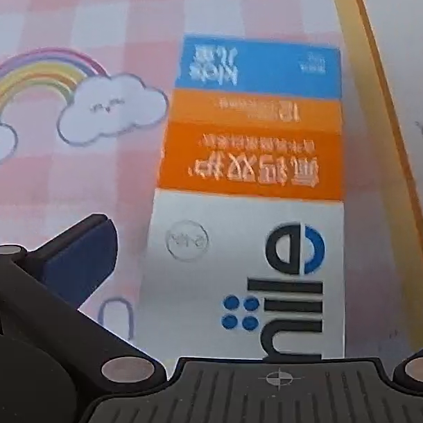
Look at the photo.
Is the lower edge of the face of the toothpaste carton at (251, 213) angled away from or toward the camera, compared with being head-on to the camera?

toward

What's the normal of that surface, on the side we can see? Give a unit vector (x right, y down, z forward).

(-0.06, -0.37, -0.93)

